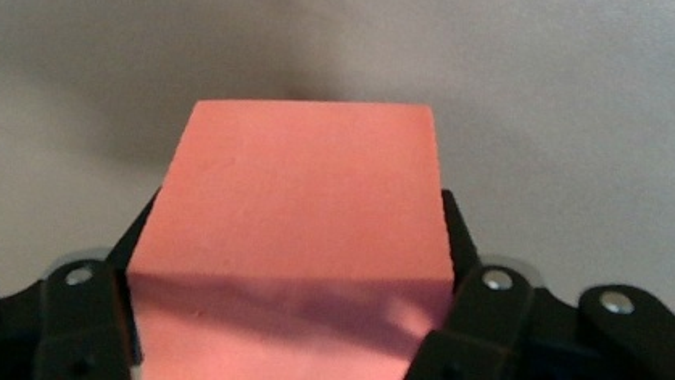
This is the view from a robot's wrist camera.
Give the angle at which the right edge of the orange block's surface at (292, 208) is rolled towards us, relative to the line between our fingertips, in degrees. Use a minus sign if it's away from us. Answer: -3
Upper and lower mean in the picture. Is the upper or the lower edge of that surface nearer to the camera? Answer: Lower.
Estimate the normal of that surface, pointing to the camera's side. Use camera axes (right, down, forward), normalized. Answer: x=0.02, y=-0.75, z=-0.66
